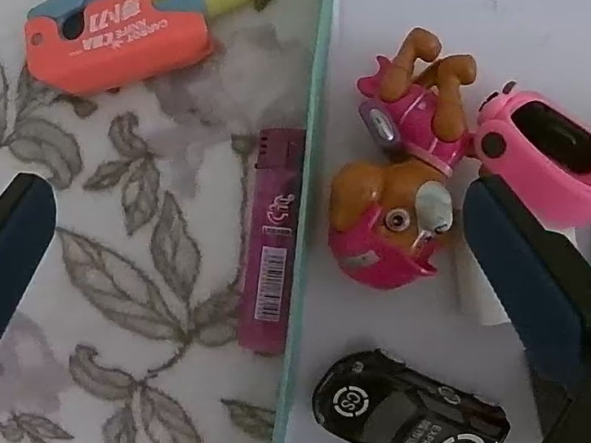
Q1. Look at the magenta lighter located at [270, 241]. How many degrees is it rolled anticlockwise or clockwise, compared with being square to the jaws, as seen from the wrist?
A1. 6 degrees clockwise

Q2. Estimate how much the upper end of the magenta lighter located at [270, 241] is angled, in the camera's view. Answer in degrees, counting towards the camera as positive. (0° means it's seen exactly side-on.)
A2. 4

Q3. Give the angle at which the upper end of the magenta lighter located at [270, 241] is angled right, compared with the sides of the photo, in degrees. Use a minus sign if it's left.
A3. 5

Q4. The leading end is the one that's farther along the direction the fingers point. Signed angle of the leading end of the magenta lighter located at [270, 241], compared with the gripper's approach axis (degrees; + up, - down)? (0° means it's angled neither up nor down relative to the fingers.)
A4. 56

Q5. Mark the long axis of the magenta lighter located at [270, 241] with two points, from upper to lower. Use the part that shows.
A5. [280, 126] and [258, 354]

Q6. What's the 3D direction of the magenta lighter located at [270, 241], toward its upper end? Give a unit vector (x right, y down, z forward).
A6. x=0.08, y=-1.00, z=-0.02

